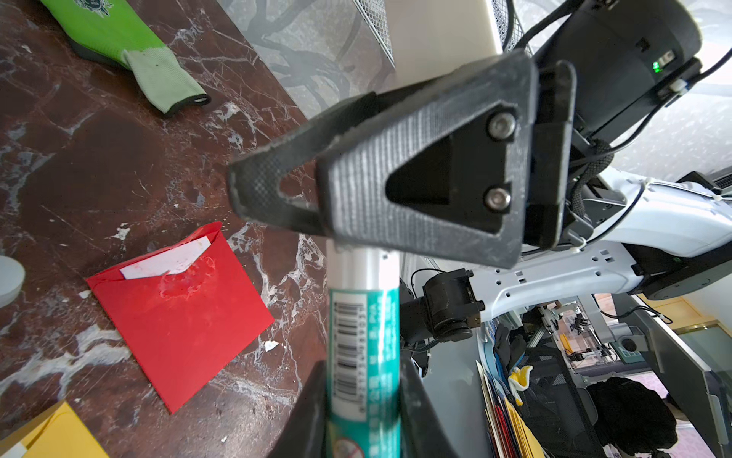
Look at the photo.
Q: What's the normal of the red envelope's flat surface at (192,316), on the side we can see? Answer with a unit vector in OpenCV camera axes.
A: (0.78, -0.41, -0.47)
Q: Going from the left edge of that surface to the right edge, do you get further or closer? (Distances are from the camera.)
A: further
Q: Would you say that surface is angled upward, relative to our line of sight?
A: yes
